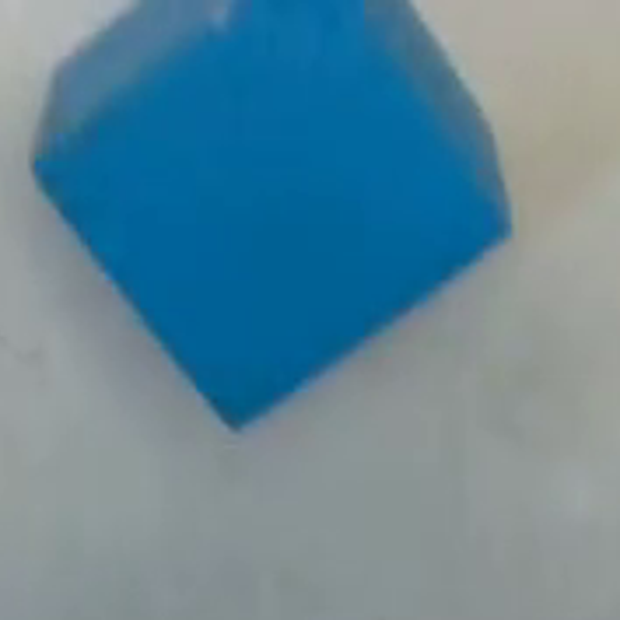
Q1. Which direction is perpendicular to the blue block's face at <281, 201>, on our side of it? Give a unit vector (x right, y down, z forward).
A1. [0.01, 0.39, -0.92]

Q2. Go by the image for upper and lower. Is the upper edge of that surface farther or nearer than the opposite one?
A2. nearer

